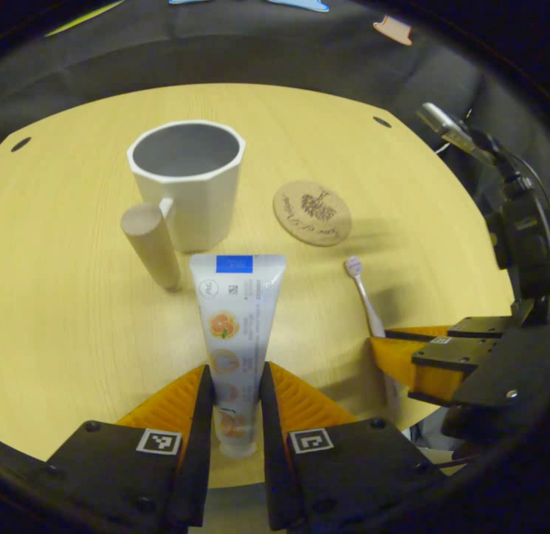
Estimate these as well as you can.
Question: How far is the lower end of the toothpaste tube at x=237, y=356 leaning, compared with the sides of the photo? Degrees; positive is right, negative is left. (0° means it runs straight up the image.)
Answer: 0

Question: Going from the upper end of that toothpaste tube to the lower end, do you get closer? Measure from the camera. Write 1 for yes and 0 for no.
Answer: 0

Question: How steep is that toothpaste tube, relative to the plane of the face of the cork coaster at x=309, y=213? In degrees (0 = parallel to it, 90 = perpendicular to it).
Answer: 40°.

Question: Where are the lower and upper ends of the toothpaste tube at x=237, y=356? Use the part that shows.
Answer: x=237, y=458 and x=237, y=253

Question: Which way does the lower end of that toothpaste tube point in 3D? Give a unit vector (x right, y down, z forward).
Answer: [-0.05, 0.96, 0.28]

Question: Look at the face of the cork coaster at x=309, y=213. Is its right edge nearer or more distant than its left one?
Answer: More distant.

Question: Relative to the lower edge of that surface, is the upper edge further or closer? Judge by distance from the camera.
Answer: Further.

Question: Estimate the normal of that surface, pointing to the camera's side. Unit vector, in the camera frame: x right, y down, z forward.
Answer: [0.22, -0.39, -0.89]

